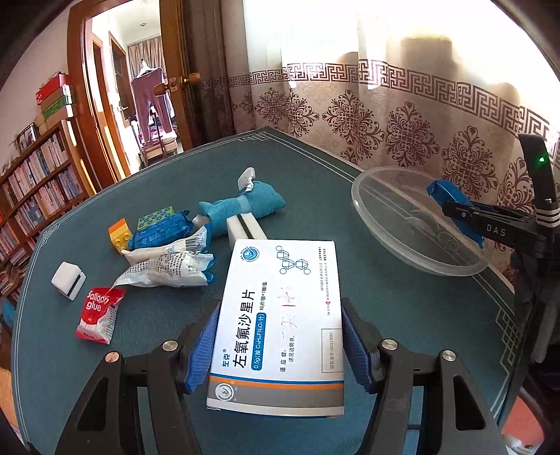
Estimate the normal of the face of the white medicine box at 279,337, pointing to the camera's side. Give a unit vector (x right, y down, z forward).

x=-0.02, y=-0.69, z=-0.72

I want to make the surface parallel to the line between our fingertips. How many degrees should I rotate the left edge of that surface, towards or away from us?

Turn it 2 deg towards us

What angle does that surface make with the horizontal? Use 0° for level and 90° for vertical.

5 deg

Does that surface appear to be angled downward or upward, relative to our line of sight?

Up

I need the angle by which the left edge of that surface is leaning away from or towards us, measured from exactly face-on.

1 deg away

